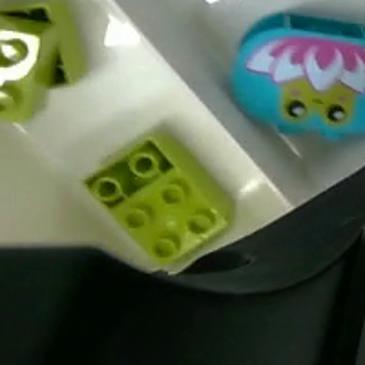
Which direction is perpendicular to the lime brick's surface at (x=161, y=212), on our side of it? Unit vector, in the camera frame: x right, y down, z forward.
x=-0.18, y=0.29, z=-0.94
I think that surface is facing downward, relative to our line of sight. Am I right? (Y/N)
Y
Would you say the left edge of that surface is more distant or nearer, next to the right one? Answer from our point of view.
More distant
